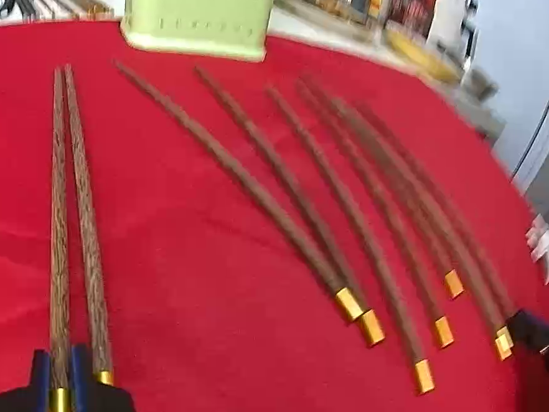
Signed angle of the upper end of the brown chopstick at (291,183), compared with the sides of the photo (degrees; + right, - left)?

-35

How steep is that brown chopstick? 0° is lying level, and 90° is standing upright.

0 degrees

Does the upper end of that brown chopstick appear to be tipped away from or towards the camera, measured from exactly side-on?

away

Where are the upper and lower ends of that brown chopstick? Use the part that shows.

(195,66) and (365,313)

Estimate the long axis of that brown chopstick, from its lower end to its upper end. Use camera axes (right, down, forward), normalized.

(-0.45, -0.71, 0.54)

